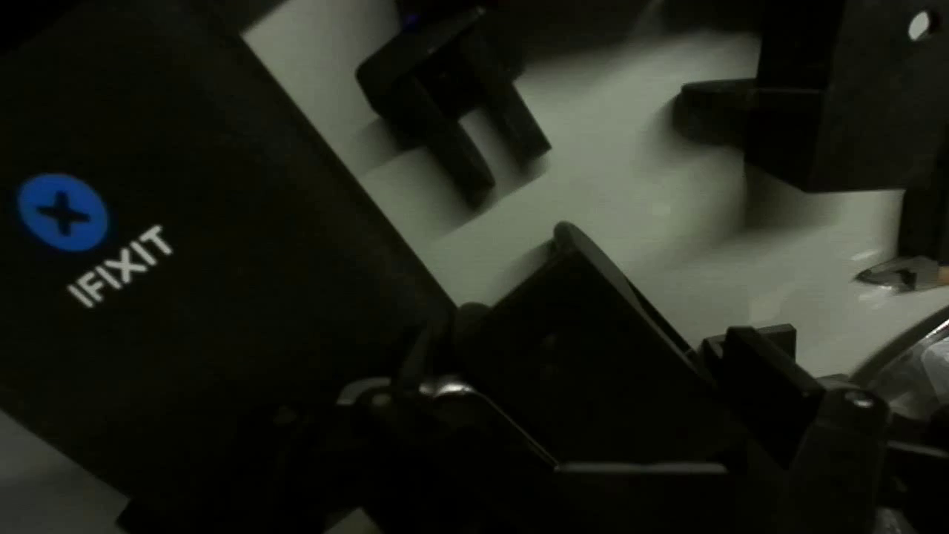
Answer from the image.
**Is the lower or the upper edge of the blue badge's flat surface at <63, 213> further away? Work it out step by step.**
Normal (right, down, forward): [0.12, 0.42, -0.90]
Result: the lower edge

